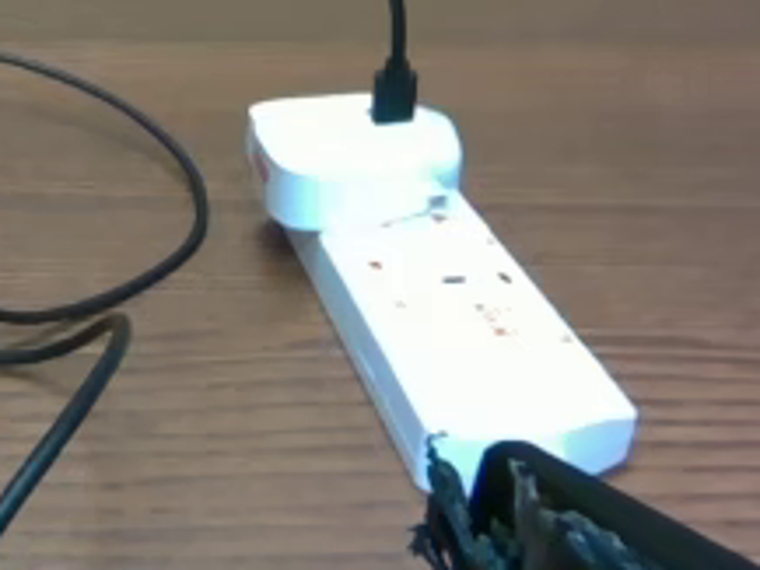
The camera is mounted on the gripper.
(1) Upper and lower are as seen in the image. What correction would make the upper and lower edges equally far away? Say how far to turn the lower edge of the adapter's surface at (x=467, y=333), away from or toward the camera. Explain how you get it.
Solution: Normal (right, down, forward): x=0.14, y=-0.80, z=-0.58
Result: Turn it 52° away from the camera
